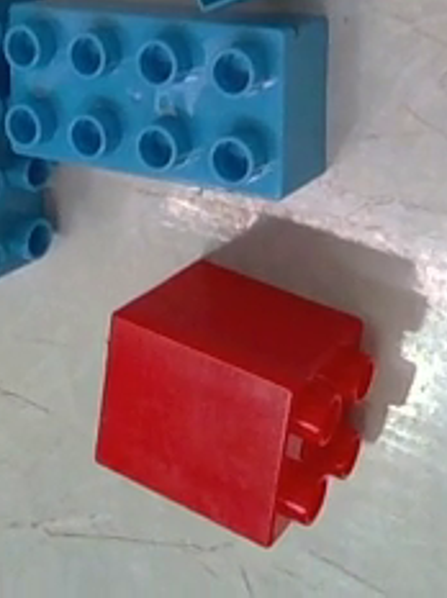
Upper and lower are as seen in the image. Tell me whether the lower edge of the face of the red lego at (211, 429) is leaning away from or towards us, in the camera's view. Away.
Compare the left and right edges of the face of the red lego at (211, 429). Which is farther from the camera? The left edge.
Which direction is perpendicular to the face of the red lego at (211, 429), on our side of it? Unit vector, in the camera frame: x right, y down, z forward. [-0.48, 0.34, -0.81]
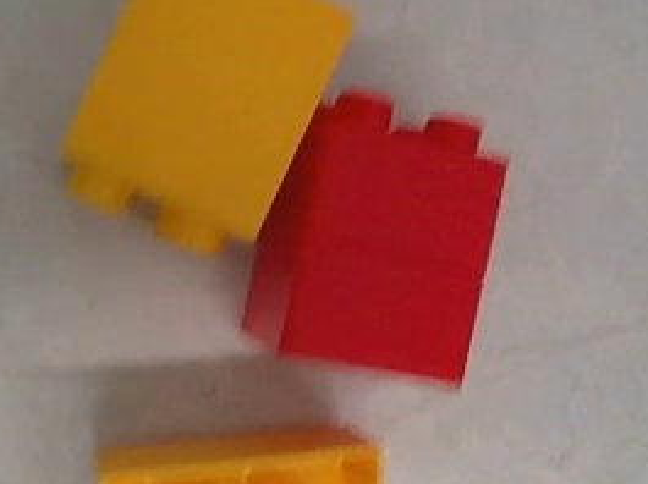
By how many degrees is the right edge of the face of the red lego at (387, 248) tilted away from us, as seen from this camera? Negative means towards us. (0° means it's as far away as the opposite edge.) 20
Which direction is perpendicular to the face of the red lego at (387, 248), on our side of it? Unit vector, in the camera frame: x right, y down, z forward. [0.27, 0.02, -0.96]
